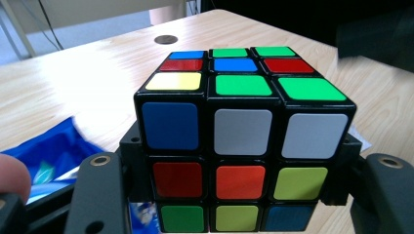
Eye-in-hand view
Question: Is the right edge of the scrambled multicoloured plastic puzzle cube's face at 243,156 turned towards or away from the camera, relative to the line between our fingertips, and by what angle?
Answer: 3 degrees towards the camera

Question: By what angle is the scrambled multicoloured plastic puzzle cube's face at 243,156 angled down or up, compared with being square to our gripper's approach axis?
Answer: 9 degrees down

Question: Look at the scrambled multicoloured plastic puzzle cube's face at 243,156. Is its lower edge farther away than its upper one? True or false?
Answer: True

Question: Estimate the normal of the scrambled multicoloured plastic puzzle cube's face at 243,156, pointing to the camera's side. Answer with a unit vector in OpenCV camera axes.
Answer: x=-0.05, y=0.45, z=-0.89

